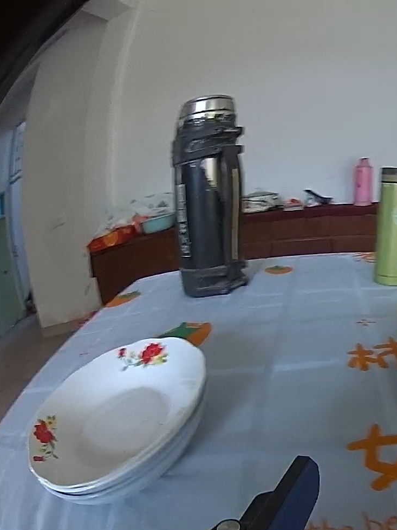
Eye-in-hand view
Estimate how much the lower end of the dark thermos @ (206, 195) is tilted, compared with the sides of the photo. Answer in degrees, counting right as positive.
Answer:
0
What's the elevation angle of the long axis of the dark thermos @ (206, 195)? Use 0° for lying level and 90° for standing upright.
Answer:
88 deg
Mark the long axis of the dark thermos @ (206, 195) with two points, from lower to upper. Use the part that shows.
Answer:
(213, 296) and (213, 95)
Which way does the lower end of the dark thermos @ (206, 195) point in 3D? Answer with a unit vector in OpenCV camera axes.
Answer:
[0.15, 0.97, 0.20]
